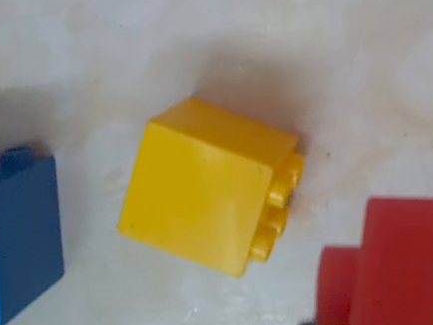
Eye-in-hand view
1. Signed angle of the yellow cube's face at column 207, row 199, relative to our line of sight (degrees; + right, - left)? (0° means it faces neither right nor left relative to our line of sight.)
-21
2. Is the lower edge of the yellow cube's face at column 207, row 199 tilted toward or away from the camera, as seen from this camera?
away
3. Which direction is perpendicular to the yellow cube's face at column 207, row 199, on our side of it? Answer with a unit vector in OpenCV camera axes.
(-0.34, 0.28, -0.90)
